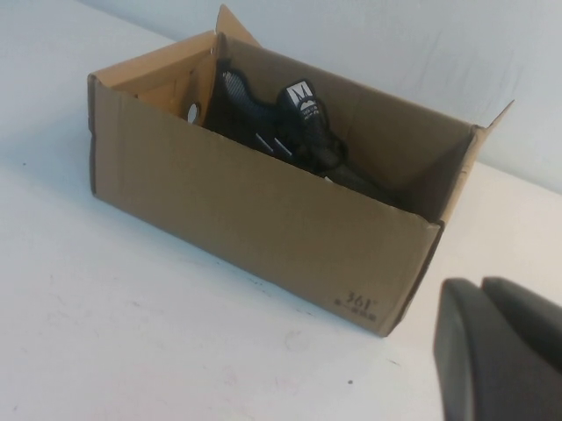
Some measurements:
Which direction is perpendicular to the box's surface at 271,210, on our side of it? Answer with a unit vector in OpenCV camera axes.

x=-0.45, y=0.48, z=-0.75

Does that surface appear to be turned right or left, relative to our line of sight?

left

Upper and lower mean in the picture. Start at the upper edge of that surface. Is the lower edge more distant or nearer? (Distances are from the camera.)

more distant

